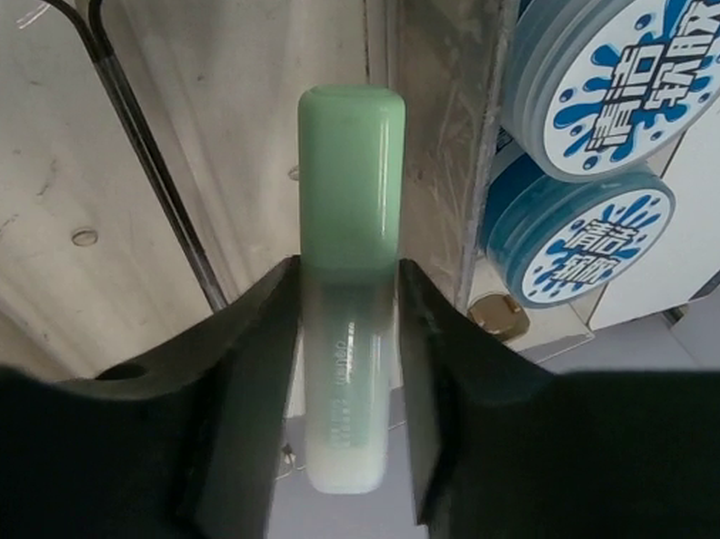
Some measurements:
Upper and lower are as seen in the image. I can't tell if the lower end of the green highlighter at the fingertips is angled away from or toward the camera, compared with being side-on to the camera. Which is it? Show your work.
Ends: lower (348, 492); upper (347, 85)
Axis, upper to lower (right, down, forward): x=-0.01, y=0.87, z=0.48
Result: Away from the camera.
